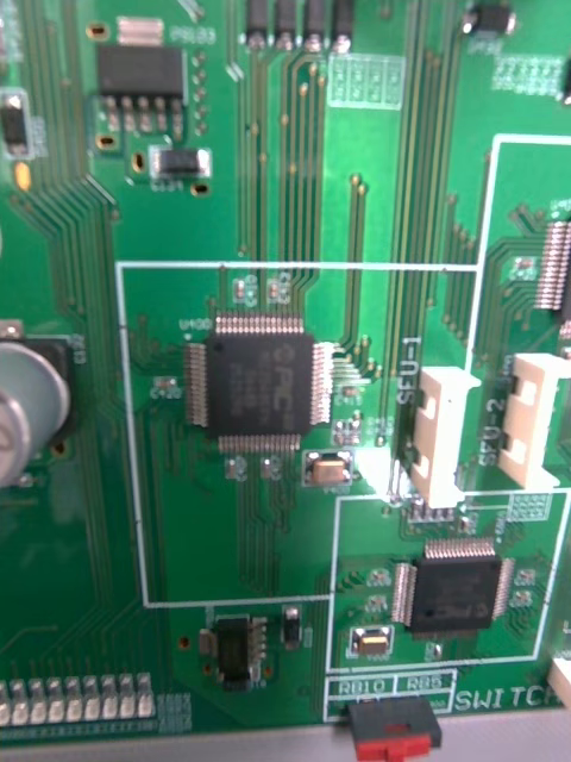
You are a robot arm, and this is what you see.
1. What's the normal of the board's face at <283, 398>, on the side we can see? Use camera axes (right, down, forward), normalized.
(0.09, 0.28, -0.96)
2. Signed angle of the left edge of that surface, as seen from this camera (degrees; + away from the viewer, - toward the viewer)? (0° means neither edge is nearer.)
-5
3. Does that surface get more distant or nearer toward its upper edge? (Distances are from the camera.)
Nearer.
